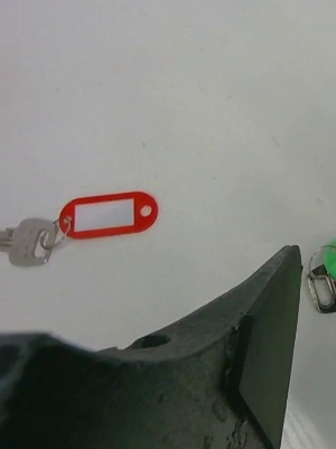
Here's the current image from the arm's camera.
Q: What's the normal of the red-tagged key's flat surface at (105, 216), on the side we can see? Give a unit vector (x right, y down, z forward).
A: [-0.36, -0.27, -0.89]
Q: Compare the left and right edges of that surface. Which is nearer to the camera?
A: The right edge
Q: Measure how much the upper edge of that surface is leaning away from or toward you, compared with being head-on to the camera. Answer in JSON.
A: {"direction": "away", "degrees": 19}
